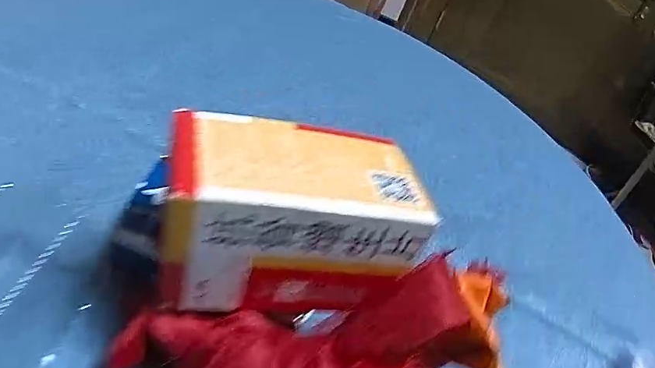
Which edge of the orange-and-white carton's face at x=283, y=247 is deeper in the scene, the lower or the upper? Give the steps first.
Normal (right, down, forward): (0.23, 0.53, -0.82)
Result: Lower
